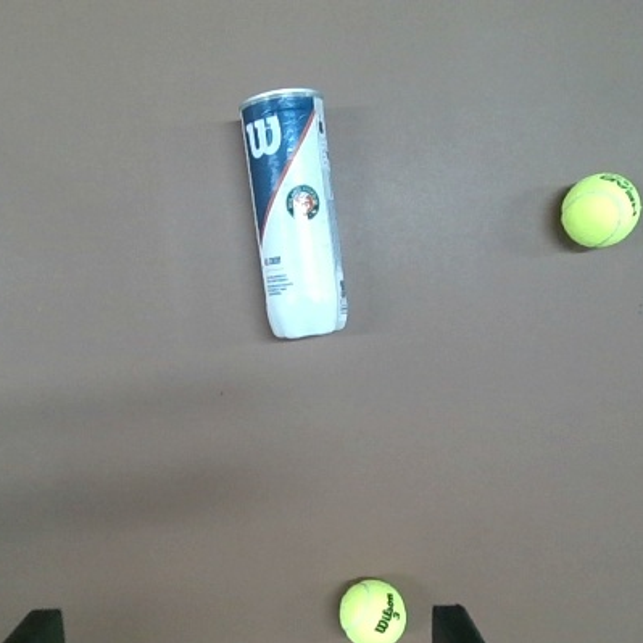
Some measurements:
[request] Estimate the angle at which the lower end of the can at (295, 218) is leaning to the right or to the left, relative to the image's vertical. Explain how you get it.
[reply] Ends: lower (307, 336); upper (282, 89)
Result: Right by 6°
